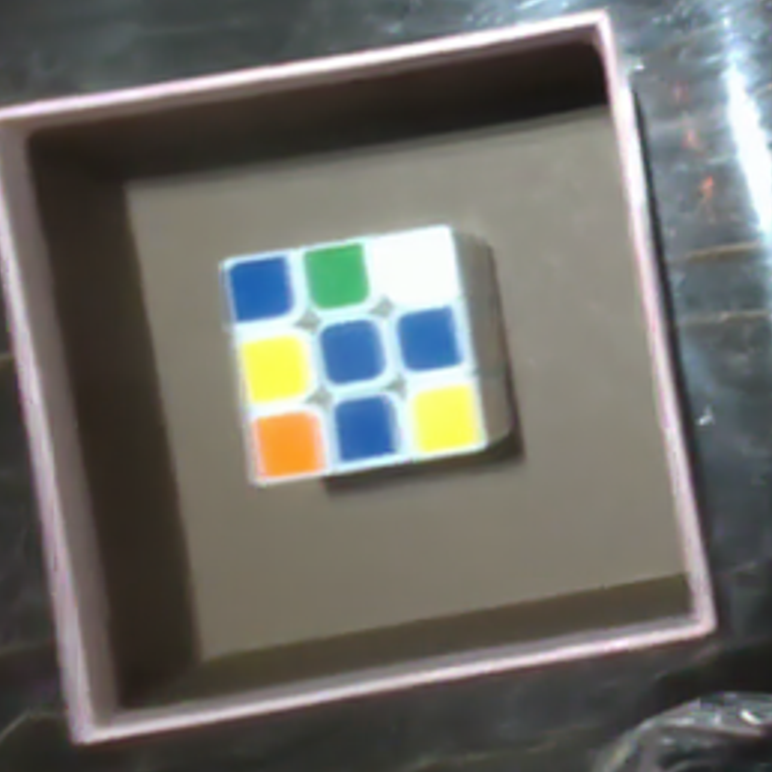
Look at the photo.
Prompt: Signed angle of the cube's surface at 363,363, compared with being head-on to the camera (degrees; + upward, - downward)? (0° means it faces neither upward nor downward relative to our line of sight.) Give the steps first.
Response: Normal (right, down, forward): (-0.24, 0.02, -0.97)
Result: 0

